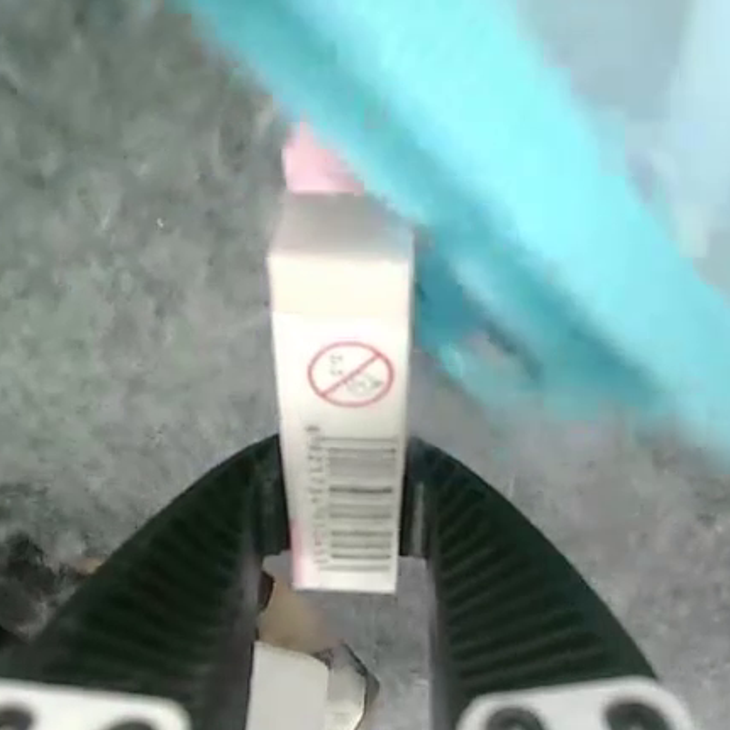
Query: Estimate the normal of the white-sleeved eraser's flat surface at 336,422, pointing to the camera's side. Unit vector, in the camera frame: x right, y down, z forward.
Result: (-0.06, 0.61, -0.79)
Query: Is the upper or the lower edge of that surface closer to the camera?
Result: The upper edge
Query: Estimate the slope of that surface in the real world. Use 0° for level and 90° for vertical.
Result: 6 degrees
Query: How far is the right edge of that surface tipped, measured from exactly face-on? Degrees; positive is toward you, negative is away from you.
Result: 7
